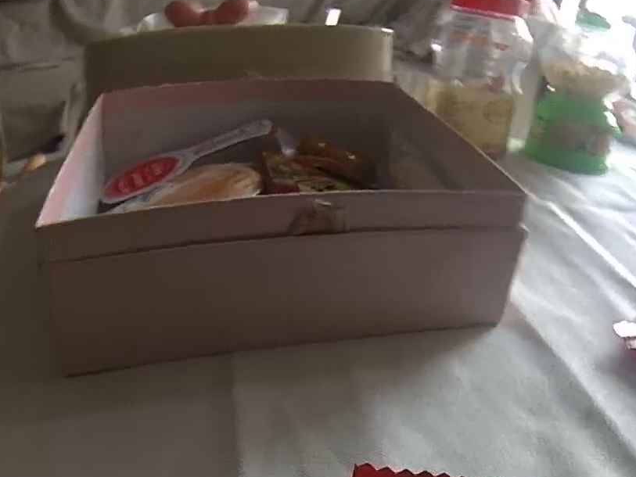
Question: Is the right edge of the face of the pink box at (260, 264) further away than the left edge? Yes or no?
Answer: Yes

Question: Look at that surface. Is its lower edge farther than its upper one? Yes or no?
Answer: Yes

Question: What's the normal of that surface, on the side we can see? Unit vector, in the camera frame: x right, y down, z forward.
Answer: x=0.21, y=0.35, z=-0.91

